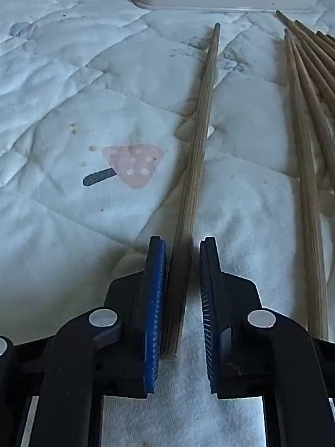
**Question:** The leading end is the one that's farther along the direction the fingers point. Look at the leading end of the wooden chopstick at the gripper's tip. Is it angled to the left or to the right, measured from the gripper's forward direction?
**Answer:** to the right

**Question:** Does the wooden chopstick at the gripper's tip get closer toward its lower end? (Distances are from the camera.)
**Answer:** yep

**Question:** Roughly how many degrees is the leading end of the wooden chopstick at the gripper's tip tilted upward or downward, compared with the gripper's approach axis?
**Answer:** upward by 28°

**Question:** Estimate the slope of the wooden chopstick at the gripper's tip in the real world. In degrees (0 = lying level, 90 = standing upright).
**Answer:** 0°

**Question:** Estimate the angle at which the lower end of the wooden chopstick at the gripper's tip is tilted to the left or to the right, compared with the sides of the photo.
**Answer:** to the left by 9°

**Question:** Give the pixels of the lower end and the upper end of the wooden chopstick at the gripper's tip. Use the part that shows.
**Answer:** 164,356 and 215,23

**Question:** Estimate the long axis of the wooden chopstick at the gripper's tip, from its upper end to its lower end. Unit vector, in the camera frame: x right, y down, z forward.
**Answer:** x=-0.16, y=0.80, z=-0.58

